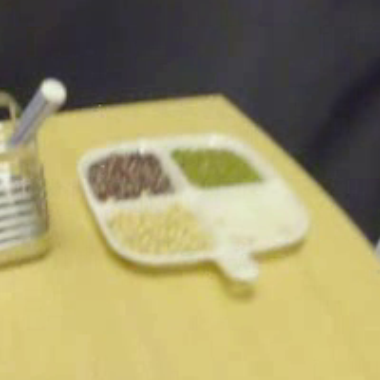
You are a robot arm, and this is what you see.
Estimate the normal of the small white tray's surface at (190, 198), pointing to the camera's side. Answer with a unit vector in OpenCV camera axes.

(0.00, -0.81, -0.58)

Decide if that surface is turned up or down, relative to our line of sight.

up

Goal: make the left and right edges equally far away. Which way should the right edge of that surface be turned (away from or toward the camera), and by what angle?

0 degrees

